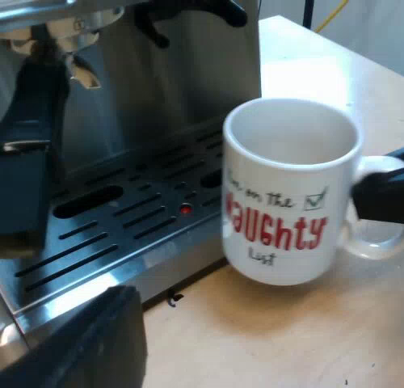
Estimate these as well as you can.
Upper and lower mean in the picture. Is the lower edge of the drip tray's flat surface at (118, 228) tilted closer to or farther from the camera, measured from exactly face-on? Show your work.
Normal (right, down, forward): [0.00, -0.76, -0.65]
Result: closer
